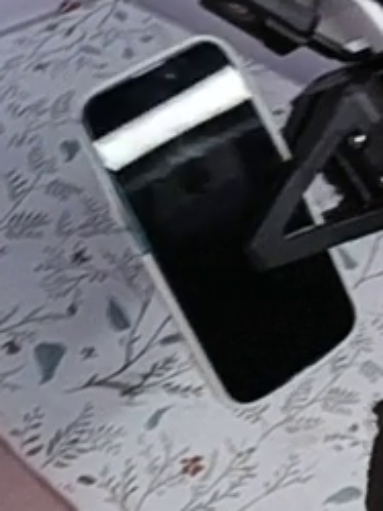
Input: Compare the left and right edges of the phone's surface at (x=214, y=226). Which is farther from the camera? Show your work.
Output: Normal (right, down, forward): [0.33, 0.06, -0.94]
Result: right
